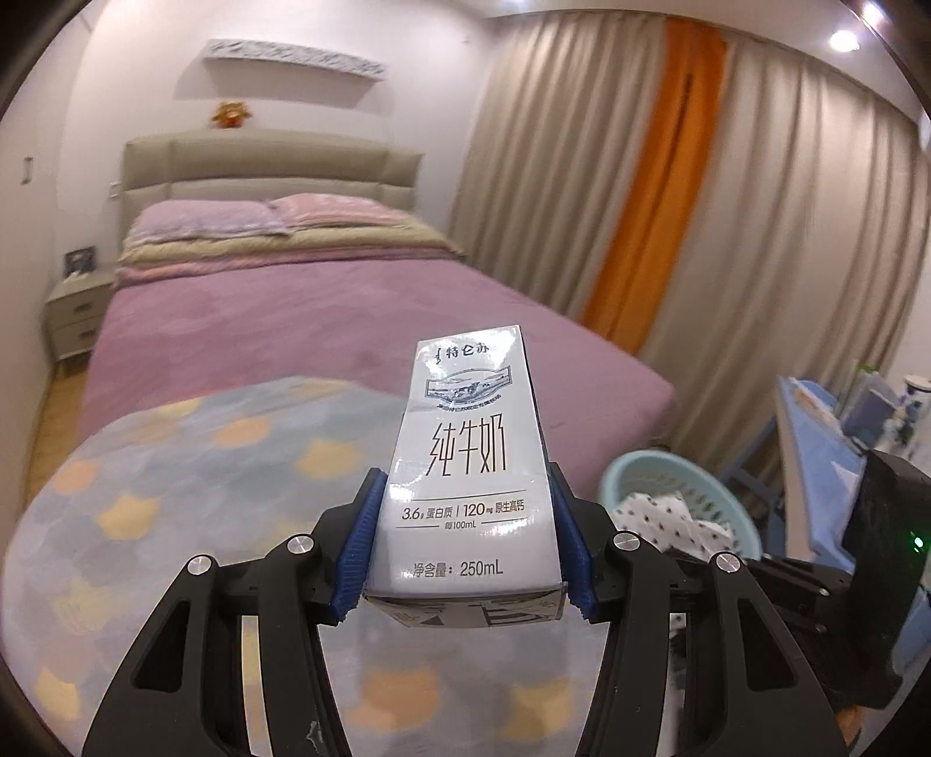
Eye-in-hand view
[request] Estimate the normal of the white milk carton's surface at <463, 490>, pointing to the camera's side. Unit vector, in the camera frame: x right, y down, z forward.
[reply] (-0.19, -0.80, -0.58)
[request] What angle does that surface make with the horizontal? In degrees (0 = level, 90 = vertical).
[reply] 26 degrees.
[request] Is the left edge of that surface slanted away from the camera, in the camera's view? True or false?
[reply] True.
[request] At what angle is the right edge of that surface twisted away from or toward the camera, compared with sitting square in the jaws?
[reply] 11 degrees toward.
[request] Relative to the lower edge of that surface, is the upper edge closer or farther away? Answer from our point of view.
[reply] Farther away.
